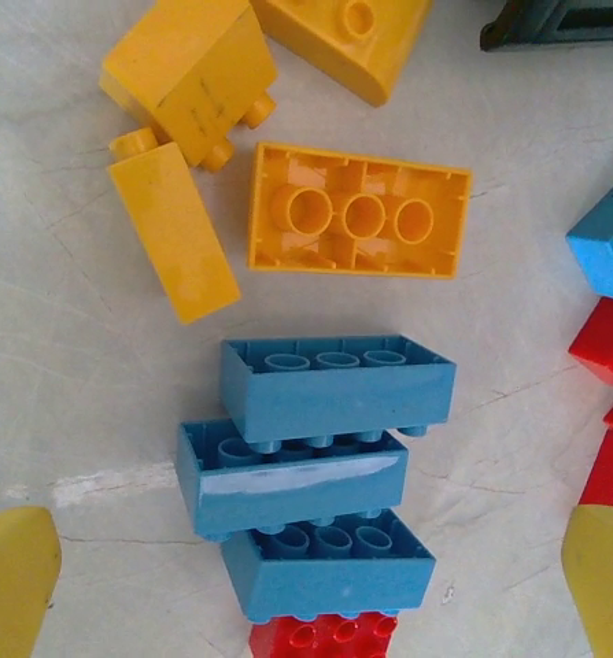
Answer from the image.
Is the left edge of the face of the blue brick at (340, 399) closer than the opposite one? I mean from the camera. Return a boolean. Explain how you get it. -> Normal (right, down, forward): x=0.36, y=0.24, z=-0.90
Result: true
